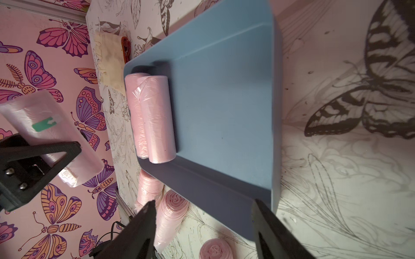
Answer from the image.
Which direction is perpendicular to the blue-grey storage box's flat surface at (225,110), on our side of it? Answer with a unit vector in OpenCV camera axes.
x=-0.67, y=0.21, z=-0.71
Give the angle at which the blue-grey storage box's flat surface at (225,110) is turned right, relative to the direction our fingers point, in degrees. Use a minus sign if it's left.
-44
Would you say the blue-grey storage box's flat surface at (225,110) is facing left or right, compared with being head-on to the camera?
Left
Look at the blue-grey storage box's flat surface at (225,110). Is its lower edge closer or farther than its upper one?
Farther
